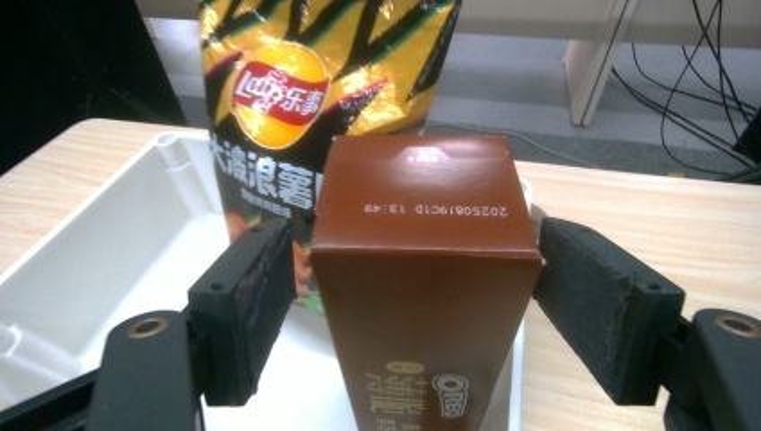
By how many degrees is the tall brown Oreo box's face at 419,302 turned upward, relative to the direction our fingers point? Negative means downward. -22
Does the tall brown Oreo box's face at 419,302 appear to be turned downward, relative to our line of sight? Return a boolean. True
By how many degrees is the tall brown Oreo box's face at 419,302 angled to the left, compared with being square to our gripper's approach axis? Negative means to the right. 4
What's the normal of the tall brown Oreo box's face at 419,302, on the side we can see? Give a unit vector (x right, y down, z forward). (-0.06, 0.64, -0.76)
